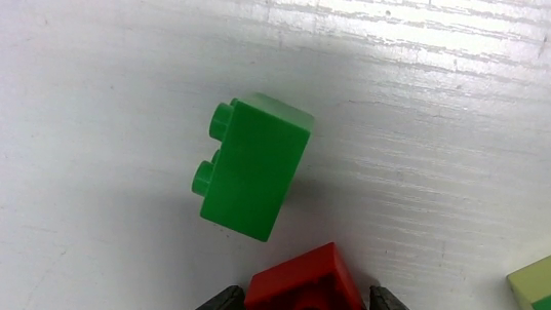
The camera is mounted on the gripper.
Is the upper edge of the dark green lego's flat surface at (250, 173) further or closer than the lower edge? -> Closer
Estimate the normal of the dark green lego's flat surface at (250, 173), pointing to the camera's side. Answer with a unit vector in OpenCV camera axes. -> [-0.10, 0.20, -0.97]
